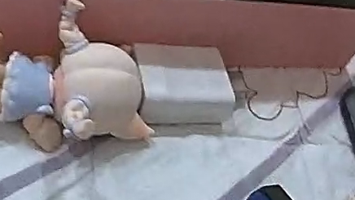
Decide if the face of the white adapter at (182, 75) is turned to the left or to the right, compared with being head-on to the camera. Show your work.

Normal (right, down, forward): [0.34, -0.58, -0.74]
Result: Right.

